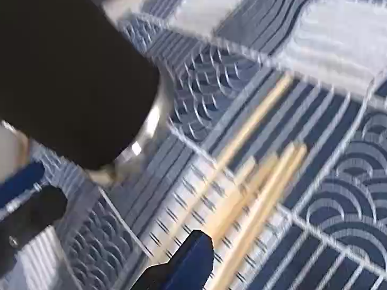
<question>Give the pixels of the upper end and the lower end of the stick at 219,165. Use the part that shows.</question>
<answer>289,76 and 156,258</answer>
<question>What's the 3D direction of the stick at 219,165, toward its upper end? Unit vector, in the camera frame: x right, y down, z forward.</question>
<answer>x=0.61, y=-0.79, z=-0.06</answer>
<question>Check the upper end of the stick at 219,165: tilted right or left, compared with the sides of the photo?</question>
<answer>Right.</answer>
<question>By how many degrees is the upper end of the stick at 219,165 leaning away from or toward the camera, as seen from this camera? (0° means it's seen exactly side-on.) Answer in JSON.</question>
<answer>{"direction": "toward", "degrees": 4}</answer>
